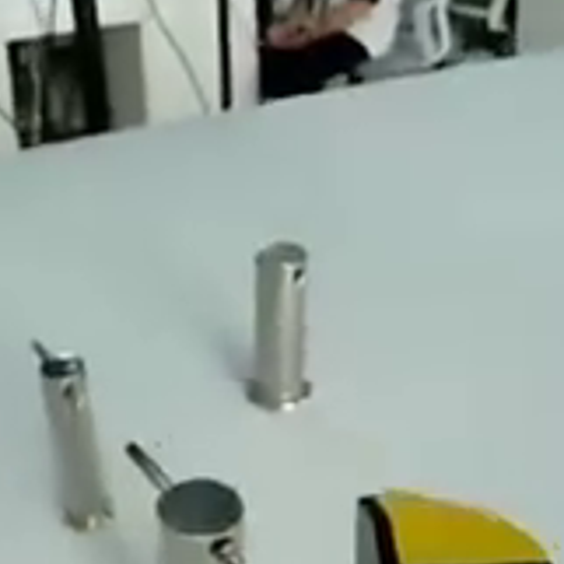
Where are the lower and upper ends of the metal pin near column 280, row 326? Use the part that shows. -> column 276, row 408 and column 283, row 243
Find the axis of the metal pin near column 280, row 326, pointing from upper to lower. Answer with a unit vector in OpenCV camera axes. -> (-0.02, 0.88, 0.47)
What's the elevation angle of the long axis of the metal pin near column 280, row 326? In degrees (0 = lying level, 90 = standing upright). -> 89°
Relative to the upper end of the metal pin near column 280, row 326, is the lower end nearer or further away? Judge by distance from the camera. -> further away
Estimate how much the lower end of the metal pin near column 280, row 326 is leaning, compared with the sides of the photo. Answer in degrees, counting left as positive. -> 2
